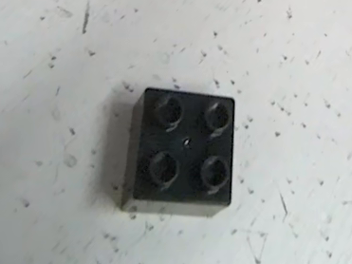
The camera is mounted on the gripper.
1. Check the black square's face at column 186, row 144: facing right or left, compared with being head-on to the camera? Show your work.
Normal (right, down, forward): (0.23, -0.24, -0.94)
Result: right
